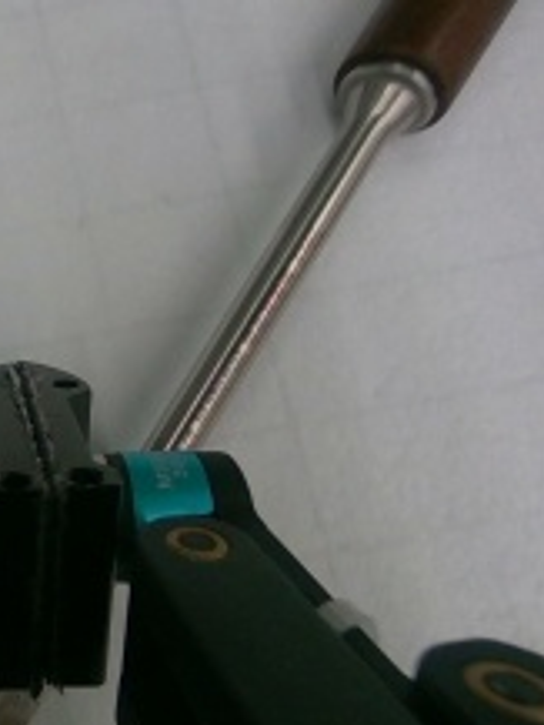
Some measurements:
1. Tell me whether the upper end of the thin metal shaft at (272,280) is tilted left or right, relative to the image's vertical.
right
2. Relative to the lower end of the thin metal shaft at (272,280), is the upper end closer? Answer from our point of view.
no
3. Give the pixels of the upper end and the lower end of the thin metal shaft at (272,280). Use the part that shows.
(405,67) and (162,457)
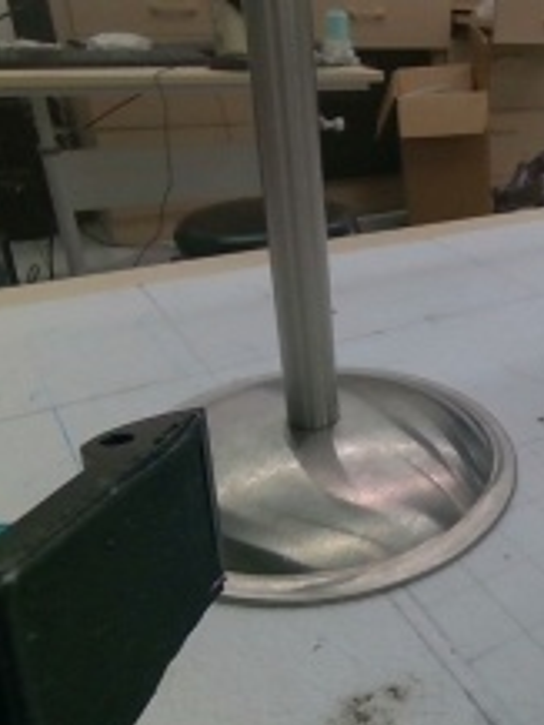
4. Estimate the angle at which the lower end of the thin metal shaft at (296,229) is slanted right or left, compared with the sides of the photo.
5 degrees right
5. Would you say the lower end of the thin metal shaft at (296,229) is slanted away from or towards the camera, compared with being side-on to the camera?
away from the camera
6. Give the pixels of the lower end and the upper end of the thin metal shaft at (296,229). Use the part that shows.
(315,429) and (275,2)
